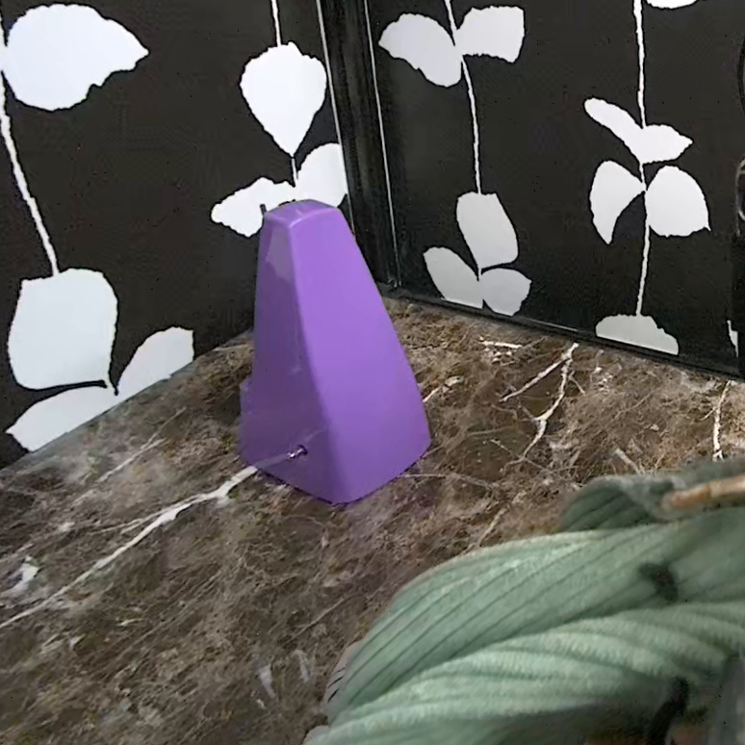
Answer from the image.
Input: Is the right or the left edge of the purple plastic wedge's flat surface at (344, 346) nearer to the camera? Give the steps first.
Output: Normal (right, down, forward): [0.53, 0.19, -0.82]
Result: the left edge
